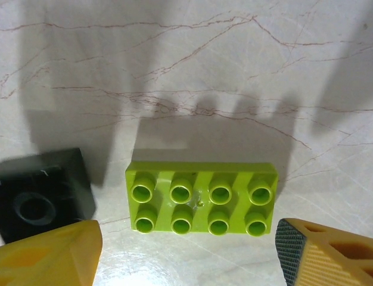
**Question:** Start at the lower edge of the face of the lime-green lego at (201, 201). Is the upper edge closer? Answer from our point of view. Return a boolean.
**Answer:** true

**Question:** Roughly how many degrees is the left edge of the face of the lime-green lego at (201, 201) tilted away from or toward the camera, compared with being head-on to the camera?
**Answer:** 0°

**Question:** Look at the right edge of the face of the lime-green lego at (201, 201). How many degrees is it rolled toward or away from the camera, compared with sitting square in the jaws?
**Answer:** 3° toward the camera

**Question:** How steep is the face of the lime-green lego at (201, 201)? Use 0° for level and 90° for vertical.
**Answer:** 2°

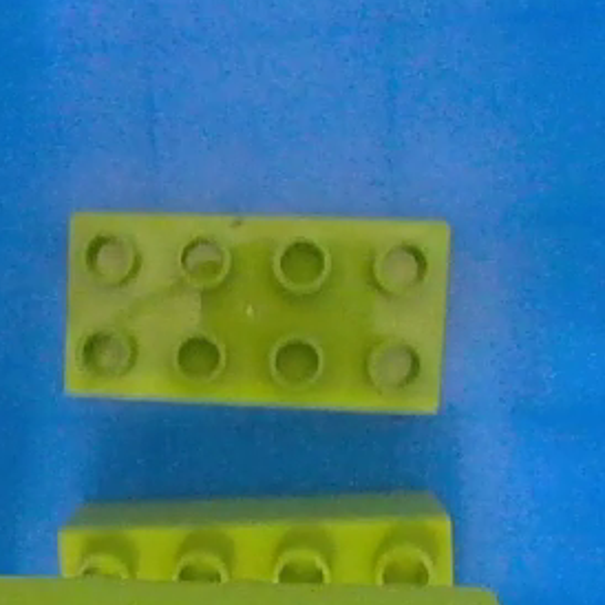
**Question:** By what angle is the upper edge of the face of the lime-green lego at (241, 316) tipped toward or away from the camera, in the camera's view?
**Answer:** 1° toward the camera

